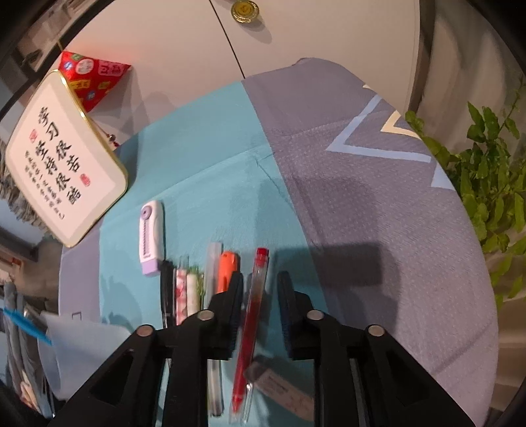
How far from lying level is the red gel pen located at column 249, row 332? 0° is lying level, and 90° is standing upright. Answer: 1 degree
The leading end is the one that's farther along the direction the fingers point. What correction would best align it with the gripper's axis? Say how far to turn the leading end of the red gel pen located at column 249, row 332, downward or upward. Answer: turn it 53 degrees down
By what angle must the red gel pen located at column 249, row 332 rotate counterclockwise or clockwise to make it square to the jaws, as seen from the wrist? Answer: turn it 12 degrees CCW
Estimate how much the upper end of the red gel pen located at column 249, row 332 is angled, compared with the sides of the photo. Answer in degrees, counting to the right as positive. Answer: 11
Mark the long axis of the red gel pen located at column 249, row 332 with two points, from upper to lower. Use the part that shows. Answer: column 265, row 247 and column 233, row 413
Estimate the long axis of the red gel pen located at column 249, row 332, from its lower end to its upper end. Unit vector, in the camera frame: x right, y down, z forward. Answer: [0.17, -0.89, 0.41]
